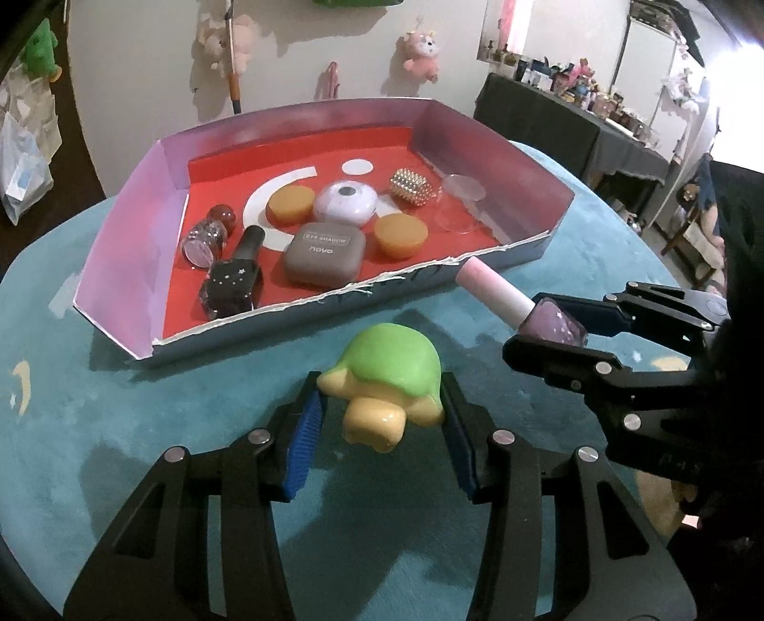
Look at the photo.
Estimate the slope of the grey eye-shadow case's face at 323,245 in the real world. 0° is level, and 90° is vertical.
1°
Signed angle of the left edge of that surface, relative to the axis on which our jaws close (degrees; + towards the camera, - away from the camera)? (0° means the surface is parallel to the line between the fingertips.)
5
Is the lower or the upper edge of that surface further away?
The upper edge
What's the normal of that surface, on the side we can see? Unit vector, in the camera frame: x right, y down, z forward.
x=0.11, y=-0.58, z=-0.81
